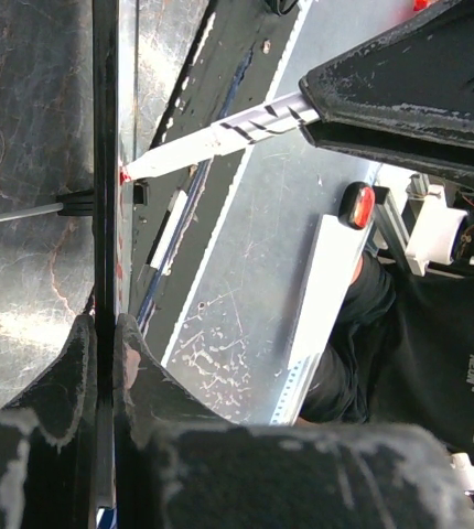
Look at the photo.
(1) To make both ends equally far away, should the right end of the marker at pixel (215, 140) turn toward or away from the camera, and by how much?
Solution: Turn it 1° away from the camera.
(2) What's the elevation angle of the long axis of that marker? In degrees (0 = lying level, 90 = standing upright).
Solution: 49°.
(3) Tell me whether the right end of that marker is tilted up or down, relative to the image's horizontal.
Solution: Up.
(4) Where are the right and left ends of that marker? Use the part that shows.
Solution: (315, 102) and (126, 175)
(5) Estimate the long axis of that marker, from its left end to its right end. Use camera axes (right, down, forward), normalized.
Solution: x=0.95, y=-0.30, z=-0.06
